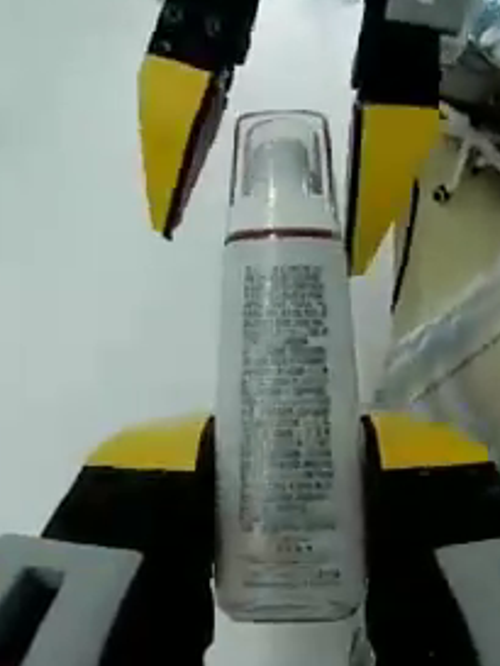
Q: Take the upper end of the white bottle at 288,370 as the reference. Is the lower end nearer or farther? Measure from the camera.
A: nearer
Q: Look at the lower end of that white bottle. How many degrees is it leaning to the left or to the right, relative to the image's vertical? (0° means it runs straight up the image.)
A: 1° left
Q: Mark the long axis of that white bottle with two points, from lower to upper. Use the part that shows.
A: 282,621 and 292,113
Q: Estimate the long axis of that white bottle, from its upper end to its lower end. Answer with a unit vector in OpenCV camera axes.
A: x=-0.05, y=0.93, z=-0.37
